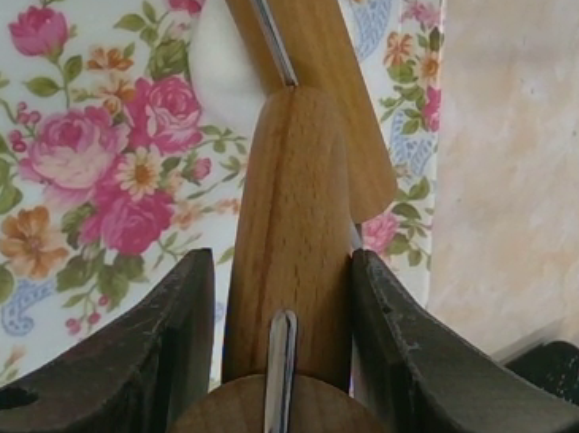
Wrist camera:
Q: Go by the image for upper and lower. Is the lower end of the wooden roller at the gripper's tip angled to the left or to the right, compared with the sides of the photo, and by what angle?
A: left by 2°
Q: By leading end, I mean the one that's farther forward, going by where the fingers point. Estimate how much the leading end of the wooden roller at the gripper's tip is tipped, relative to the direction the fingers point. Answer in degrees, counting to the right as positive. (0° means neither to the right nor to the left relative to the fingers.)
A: 2
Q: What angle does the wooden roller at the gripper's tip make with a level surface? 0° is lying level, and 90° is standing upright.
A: 51°
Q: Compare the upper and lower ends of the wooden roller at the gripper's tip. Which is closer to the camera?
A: lower
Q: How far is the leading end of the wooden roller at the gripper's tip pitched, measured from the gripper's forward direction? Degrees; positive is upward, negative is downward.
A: -11
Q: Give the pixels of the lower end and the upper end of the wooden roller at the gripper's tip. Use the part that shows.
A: (287, 387) and (300, 87)
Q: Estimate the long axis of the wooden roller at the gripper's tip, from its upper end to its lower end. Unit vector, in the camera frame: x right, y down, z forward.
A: (-0.03, 0.67, -0.74)
